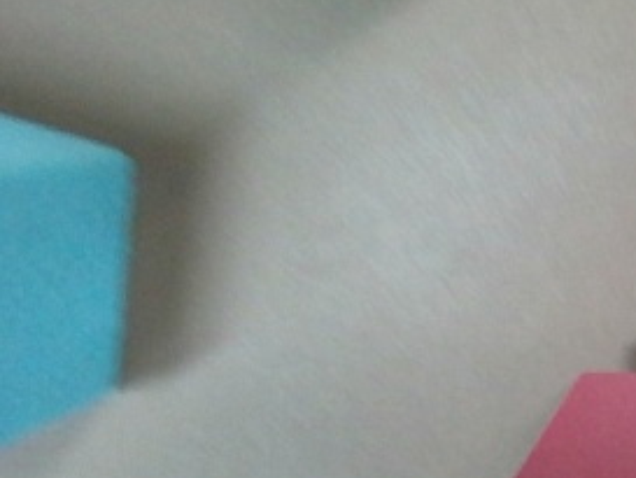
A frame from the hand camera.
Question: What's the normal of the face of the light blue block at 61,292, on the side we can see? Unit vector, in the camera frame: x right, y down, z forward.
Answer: x=0.85, y=0.26, z=-0.45

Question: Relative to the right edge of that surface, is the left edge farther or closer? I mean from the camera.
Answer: Closer

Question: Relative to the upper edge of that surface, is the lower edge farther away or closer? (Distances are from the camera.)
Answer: Farther away

